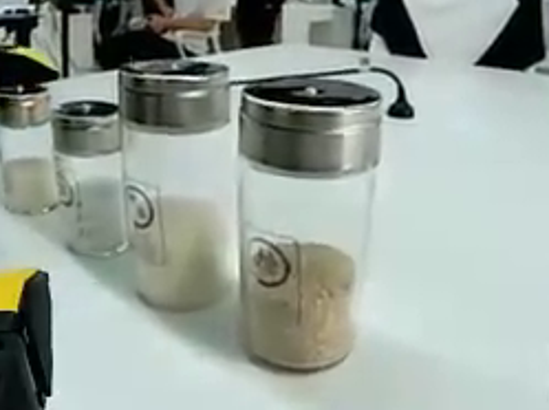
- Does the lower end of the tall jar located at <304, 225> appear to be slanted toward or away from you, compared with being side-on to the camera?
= away
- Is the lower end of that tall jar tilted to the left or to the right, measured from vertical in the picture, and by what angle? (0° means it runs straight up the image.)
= 4 degrees left
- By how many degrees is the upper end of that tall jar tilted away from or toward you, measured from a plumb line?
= 0 degrees
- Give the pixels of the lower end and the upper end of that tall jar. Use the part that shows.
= <294, 369> and <313, 80>
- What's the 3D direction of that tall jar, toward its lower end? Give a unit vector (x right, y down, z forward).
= (-0.03, 0.89, 0.45)
